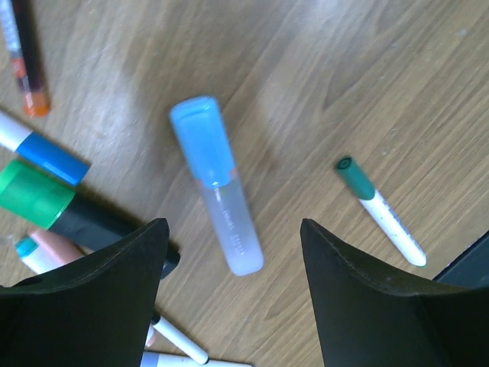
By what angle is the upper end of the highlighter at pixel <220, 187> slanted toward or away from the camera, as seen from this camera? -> 35 degrees toward the camera
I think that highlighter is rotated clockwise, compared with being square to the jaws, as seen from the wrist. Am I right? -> No
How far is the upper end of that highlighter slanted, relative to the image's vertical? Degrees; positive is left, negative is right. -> 20
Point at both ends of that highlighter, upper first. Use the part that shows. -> <188, 99> and <251, 273>
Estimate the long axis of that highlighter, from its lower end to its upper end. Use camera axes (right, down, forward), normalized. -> [-0.24, -0.81, -0.54]
